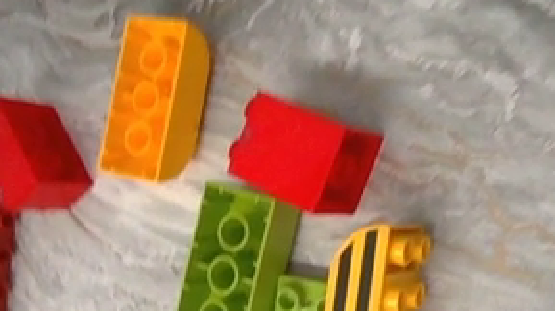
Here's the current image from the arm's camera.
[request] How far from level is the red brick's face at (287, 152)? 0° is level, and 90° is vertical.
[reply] 1 degree
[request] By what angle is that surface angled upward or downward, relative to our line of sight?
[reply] up by 6 degrees
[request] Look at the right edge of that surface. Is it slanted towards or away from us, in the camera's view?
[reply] towards
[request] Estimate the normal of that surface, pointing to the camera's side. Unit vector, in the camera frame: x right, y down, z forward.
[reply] (-0.51, -0.09, -0.85)
